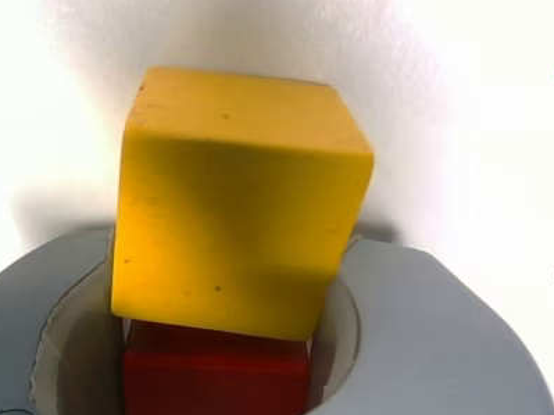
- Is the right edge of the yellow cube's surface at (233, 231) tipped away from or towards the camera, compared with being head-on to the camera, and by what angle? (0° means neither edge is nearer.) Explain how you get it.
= Normal (right, down, forward): x=0.11, y=0.40, z=-0.91
Result: away by 3°
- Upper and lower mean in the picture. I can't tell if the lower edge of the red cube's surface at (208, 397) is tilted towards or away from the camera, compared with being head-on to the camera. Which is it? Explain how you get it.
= Normal (right, down, forward): x=0.13, y=0.41, z=-0.90
Result: away
